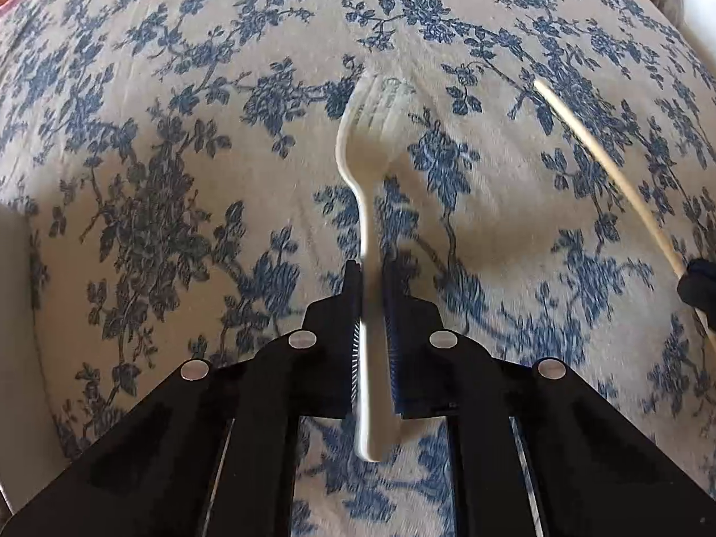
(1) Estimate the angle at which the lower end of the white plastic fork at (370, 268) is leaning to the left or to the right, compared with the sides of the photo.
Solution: right by 2 degrees
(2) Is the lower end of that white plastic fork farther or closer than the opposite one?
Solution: closer
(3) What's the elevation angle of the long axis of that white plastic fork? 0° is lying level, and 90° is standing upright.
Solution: 4 degrees
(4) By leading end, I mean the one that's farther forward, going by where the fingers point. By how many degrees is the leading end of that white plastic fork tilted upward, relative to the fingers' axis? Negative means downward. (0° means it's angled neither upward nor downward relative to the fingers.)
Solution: 46
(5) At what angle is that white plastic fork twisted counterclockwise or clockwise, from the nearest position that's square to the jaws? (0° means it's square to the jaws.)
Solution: CCW by 3 degrees
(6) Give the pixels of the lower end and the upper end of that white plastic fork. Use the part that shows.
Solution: (379, 461) and (362, 72)
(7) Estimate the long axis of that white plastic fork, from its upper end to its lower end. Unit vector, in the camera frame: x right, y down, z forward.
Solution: x=0.03, y=0.96, z=-0.26
